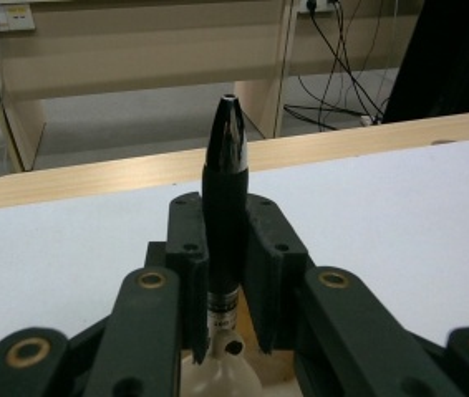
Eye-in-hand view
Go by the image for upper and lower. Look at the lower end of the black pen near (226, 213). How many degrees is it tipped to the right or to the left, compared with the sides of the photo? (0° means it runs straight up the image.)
1° to the left
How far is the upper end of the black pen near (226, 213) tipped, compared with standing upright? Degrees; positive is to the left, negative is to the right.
2
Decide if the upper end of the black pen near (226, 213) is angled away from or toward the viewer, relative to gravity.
away from the viewer
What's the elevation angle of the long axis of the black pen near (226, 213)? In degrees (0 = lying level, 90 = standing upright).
73°
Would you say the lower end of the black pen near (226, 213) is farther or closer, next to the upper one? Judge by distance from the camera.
farther
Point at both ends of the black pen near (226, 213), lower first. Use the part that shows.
(222, 335) and (229, 95)
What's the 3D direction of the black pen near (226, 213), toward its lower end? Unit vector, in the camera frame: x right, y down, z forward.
[-0.03, 0.95, 0.32]
